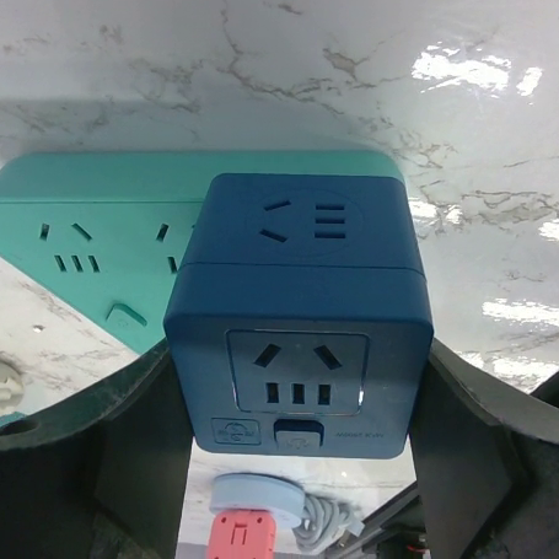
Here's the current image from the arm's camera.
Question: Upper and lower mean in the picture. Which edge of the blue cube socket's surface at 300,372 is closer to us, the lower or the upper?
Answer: Upper

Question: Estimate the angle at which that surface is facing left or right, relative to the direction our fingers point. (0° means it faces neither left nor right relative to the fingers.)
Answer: 2 degrees left

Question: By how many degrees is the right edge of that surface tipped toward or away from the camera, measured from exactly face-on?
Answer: 3 degrees toward

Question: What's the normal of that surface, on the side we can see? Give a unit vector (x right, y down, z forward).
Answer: [-0.07, 0.61, -0.79]

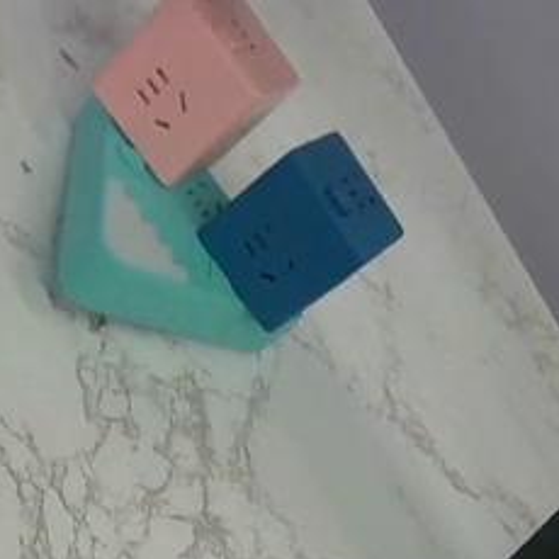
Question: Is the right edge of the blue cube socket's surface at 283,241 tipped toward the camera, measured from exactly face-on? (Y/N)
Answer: Y

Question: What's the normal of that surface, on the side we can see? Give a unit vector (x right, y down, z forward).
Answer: [-0.41, 0.26, -0.87]

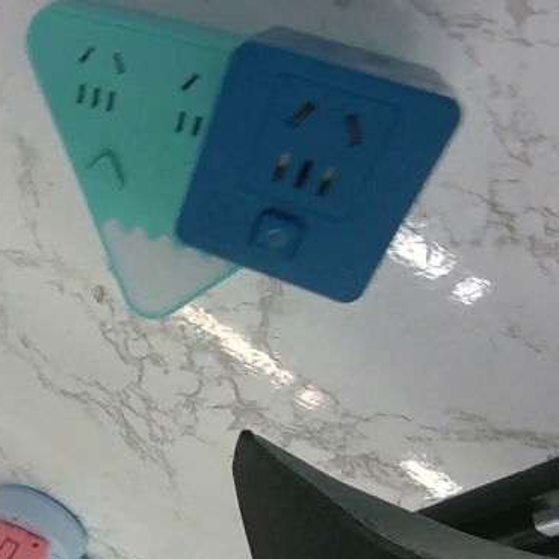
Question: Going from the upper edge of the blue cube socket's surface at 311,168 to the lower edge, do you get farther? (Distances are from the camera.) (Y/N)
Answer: Y

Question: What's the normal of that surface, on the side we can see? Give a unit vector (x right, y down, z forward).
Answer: [-0.10, 0.39, -0.92]

